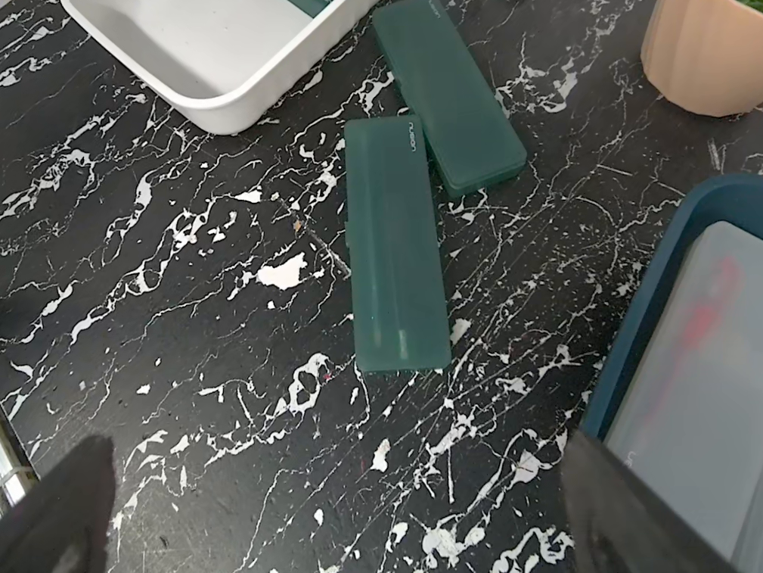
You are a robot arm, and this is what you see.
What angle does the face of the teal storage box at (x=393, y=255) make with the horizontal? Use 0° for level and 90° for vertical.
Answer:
1 degree
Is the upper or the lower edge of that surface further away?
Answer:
upper
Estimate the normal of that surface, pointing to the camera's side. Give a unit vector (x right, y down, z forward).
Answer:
x=-0.02, y=-0.28, z=-0.96
